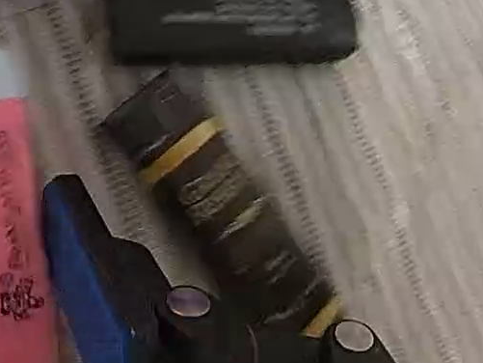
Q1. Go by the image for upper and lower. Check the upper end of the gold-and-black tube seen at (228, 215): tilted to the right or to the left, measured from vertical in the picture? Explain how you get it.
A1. Ends: upper (130, 94); lower (319, 338)
Result: To the left

